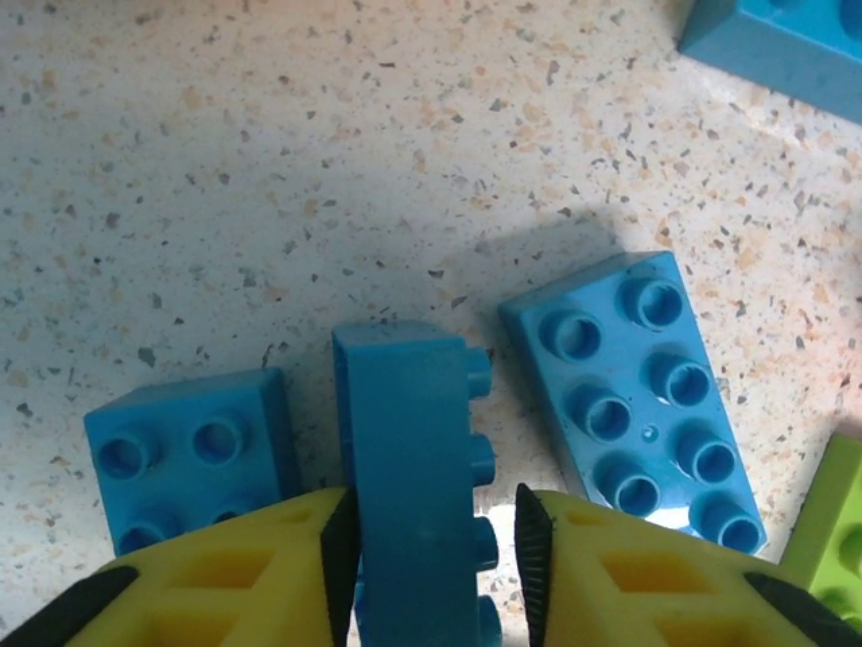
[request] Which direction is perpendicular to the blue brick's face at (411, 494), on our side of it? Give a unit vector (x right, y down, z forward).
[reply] [0.13, 0.09, -0.99]
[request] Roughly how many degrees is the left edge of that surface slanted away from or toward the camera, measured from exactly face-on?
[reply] toward by 6 deg
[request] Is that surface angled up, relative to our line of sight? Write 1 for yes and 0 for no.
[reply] 0
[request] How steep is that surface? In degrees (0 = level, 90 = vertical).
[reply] 3 deg
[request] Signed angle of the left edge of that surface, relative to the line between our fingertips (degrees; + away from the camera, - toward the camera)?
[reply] -9
